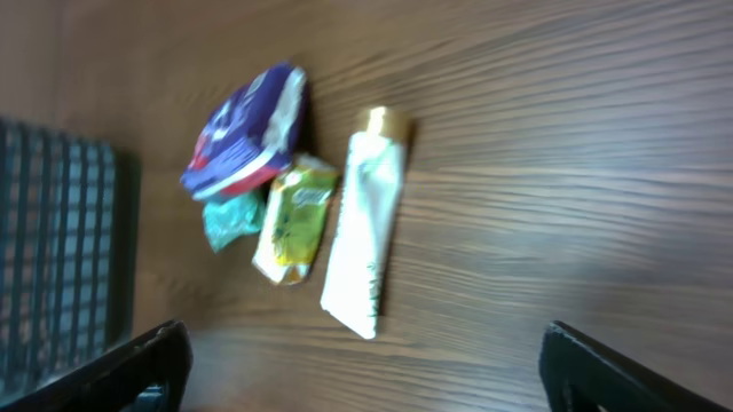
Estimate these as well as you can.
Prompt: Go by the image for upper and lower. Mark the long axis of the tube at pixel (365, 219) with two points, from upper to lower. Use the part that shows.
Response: (383, 106) and (347, 335)

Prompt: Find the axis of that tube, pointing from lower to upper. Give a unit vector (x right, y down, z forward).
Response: x=0.16, y=-0.98, z=-0.12

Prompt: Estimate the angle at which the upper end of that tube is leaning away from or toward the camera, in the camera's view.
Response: 10 degrees toward the camera.

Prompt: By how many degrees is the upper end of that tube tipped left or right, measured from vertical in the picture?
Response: 9 degrees right.

